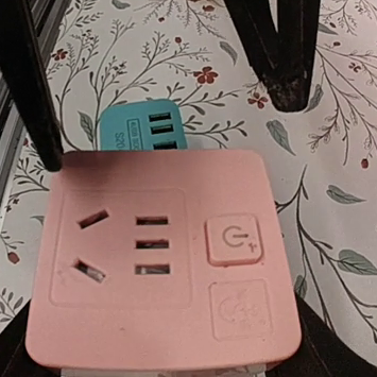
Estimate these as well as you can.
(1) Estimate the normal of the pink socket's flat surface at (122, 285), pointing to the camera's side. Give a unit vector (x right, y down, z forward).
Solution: (0.05, -0.56, -0.83)
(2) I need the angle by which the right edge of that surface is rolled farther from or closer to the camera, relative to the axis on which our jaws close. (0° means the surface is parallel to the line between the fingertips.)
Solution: 0°
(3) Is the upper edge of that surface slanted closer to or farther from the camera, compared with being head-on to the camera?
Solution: farther from the camera
